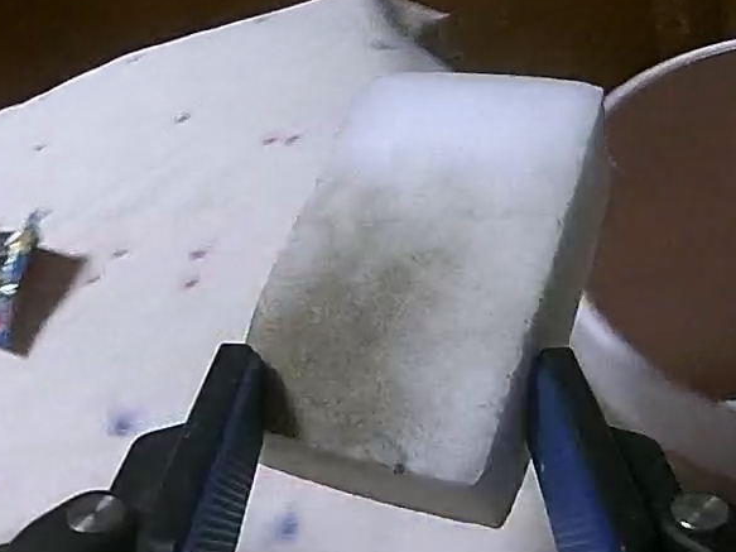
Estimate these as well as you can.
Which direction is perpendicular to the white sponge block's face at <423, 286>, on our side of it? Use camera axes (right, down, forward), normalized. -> (-0.30, -0.51, -0.81)
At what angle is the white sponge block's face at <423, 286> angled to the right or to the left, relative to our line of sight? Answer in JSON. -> {"direction": "left", "degrees": 16}
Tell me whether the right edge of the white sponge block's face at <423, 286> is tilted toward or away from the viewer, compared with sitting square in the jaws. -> Toward
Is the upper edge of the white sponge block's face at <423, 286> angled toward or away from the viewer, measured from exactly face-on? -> Away
